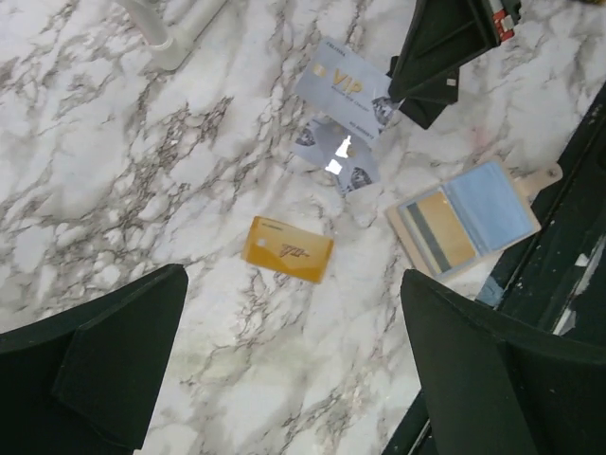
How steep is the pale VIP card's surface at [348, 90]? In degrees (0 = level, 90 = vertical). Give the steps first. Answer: Normal (right, down, forward): (-0.13, 0.33, -0.93)
Up: (0.01, -0.18, -0.98)
Result: 31°.
